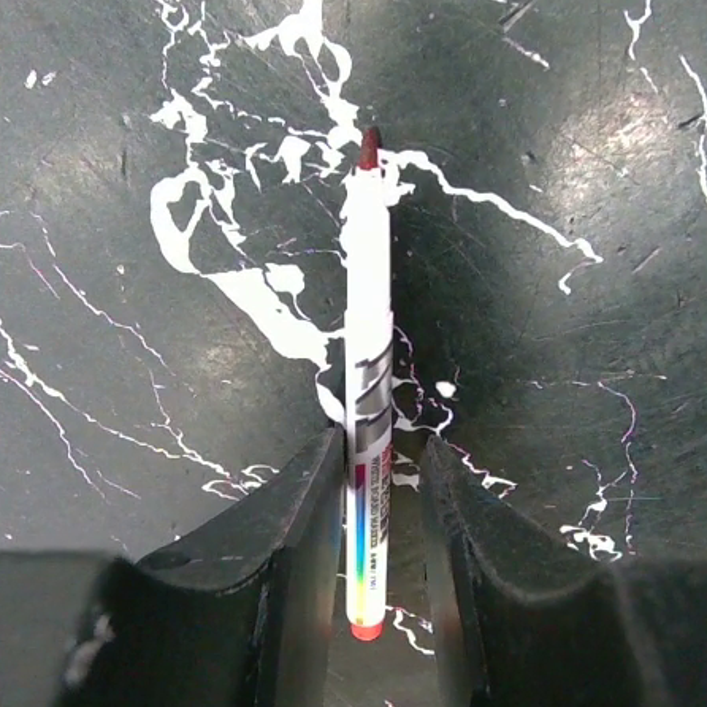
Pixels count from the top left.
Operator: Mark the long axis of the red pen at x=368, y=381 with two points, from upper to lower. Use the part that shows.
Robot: x=368, y=129 and x=367, y=639
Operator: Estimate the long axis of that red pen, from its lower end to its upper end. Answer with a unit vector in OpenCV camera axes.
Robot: [-0.01, -0.94, -0.34]
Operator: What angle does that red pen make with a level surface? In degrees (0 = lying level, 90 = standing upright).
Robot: 9°
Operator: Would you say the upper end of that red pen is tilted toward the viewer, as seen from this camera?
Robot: Yes
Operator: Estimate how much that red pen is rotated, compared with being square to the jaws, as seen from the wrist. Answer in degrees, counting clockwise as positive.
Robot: 1
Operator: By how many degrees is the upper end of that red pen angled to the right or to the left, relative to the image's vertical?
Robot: 0°
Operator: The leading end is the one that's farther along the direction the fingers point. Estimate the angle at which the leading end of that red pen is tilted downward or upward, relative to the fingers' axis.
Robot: 61° upward
